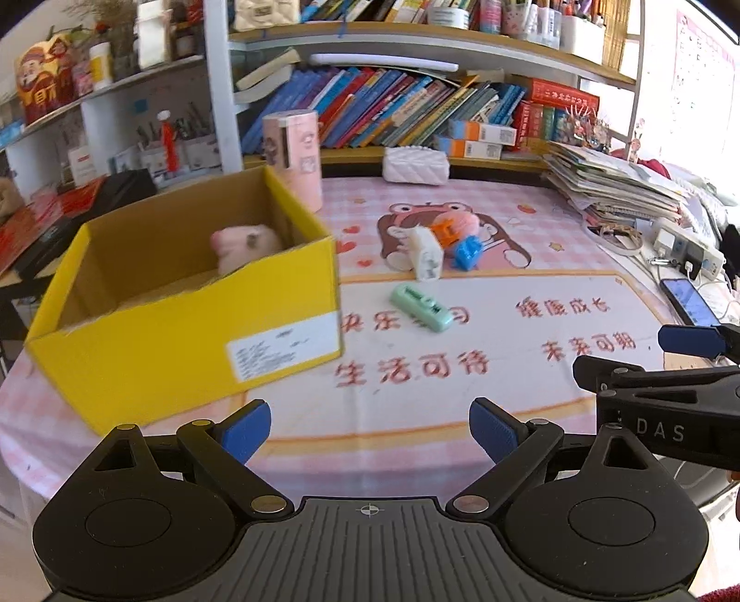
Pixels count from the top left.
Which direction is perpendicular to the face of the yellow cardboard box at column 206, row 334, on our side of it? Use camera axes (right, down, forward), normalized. x=0.47, y=0.56, z=-0.68
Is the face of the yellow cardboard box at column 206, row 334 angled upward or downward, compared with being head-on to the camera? Down.
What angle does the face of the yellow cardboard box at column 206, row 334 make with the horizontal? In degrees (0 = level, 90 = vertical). 90°.
